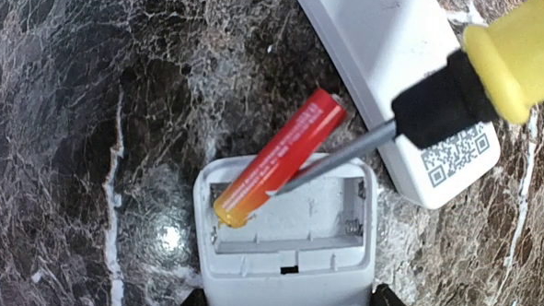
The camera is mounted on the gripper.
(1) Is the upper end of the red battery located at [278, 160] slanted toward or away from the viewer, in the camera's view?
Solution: toward
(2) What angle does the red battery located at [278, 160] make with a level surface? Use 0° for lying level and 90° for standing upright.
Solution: 14 deg
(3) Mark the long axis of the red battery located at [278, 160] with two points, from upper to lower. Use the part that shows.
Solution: [334, 99] and [222, 220]
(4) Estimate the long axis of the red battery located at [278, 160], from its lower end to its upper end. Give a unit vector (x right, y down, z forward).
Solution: x=0.64, y=-0.71, z=-0.29
